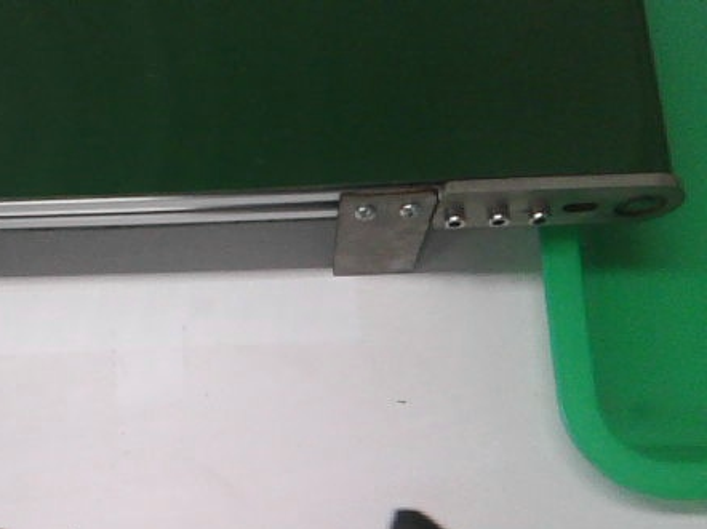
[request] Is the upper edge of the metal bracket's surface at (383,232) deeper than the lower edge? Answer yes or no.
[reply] no
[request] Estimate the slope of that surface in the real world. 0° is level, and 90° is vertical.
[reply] 90°
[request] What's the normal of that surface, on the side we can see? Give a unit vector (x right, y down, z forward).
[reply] [0.06, 0.91, -0.41]
